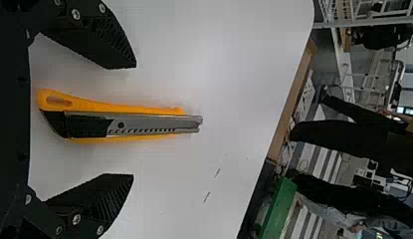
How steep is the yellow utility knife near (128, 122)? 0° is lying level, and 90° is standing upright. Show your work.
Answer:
Ends: left (33, 119); right (202, 125)
Axis, right to left (right, down, forward): (-0.65, -0.04, -0.76)
Up: (0.72, 0.19, -0.67)
Result: 2°
